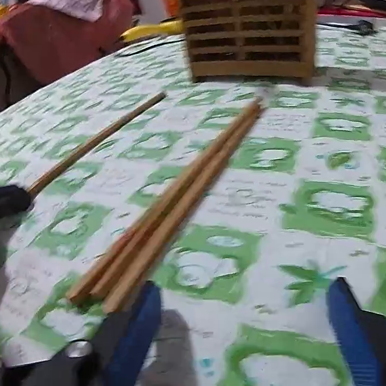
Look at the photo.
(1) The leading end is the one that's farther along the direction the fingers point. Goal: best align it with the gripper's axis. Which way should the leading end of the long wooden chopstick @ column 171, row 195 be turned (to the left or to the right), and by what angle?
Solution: turn it to the left by 24°
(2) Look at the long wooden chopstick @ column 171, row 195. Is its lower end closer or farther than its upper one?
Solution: closer
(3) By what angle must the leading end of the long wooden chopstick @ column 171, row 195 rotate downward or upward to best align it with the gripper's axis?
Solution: turn it downward by 26°
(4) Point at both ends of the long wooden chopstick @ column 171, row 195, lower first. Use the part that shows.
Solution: column 89, row 294 and column 258, row 100
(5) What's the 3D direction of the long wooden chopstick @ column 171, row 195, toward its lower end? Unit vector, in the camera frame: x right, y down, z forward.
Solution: (-0.48, 0.59, -0.65)
